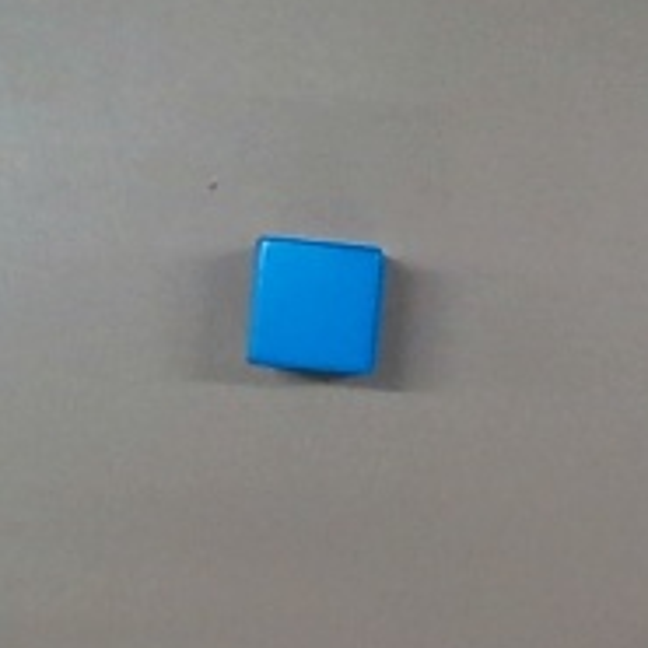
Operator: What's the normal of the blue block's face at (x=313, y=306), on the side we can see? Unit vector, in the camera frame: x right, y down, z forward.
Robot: x=-0.06, y=-0.01, z=-1.00
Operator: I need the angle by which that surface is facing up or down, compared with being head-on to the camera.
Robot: up by 1°
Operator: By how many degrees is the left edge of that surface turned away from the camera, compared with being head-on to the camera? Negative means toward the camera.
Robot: 4
